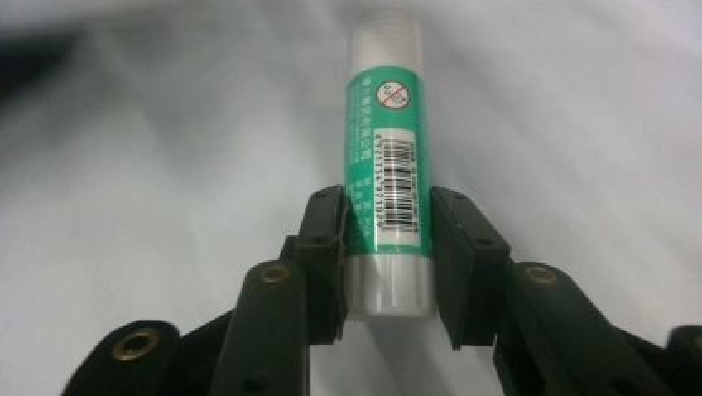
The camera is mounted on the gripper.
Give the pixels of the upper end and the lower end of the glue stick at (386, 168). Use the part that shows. (382, 9) and (390, 319)
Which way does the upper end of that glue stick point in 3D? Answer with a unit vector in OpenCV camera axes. x=0.01, y=-0.94, z=0.35
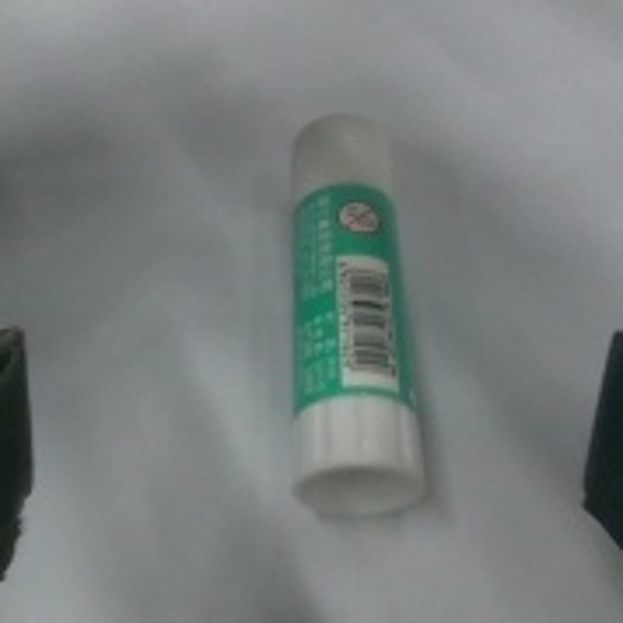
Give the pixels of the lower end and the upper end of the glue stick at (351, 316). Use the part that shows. (369, 515) and (332, 117)
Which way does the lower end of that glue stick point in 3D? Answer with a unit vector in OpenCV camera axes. x=0.05, y=0.81, z=-0.59
